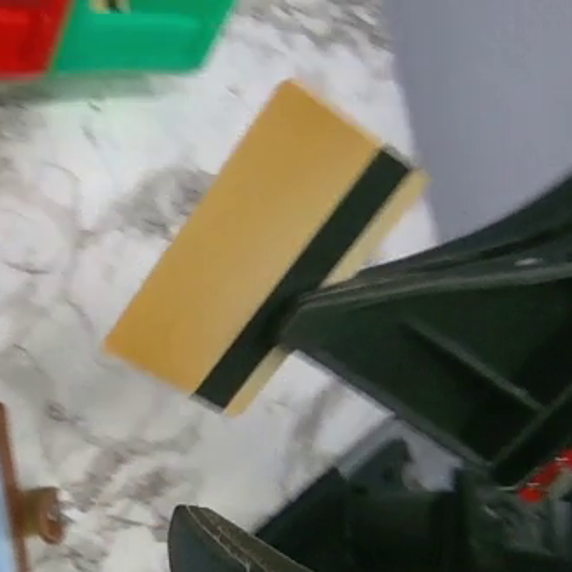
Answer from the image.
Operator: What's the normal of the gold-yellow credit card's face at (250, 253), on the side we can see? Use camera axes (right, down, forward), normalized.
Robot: [0.38, 0.32, -0.87]
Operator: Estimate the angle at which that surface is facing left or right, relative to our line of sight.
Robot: 21° right
